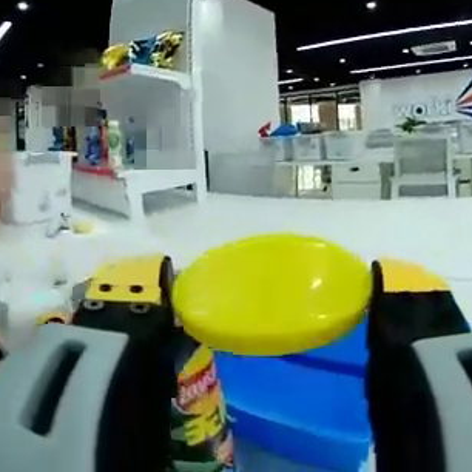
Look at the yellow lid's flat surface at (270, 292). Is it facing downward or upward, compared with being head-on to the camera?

upward

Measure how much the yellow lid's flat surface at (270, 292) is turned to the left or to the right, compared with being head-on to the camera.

to the left by 3 degrees

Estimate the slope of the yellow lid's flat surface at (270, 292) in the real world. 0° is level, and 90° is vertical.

17 degrees

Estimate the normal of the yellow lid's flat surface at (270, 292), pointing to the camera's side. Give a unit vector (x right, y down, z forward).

x=-0.07, y=-0.81, z=-0.58

